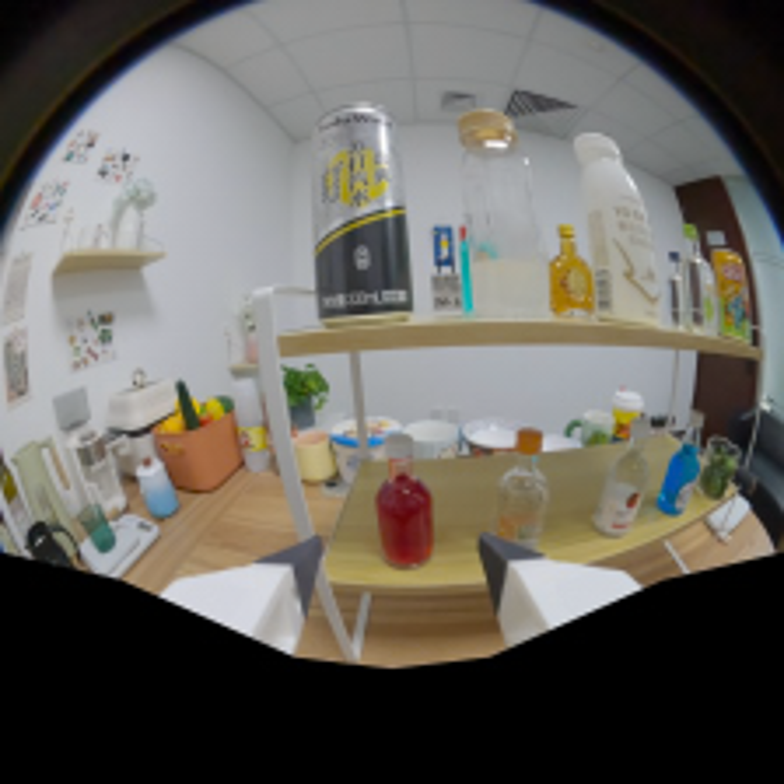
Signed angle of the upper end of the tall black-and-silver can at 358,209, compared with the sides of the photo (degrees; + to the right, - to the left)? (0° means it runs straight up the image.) -3
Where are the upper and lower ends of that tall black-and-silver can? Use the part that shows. 354,105 and 365,320
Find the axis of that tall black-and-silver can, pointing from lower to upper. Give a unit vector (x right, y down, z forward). [-0.06, -0.97, -0.24]
